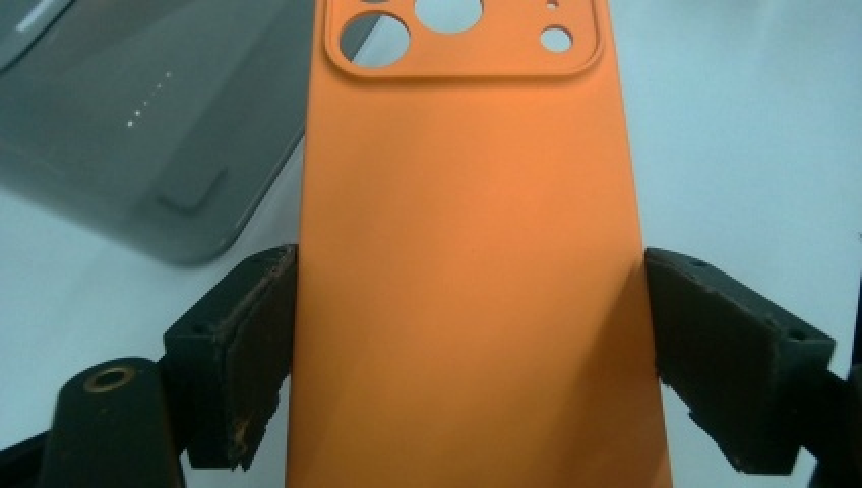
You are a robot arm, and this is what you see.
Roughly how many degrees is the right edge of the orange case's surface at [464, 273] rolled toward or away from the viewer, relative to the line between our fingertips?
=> 0 deg.
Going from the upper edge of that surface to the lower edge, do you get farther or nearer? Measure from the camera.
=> Nearer.
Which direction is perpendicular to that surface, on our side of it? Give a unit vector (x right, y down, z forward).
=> [0.00, -0.22, -0.97]
